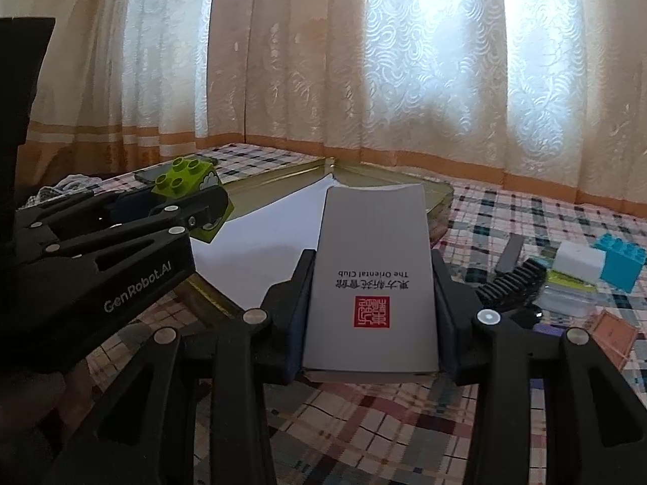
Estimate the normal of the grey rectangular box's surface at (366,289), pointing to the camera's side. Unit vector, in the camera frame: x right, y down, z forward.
[-0.17, -0.54, -0.82]
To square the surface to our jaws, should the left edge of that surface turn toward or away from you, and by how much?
turn it toward me by 3°
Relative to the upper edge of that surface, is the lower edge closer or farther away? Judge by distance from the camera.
closer
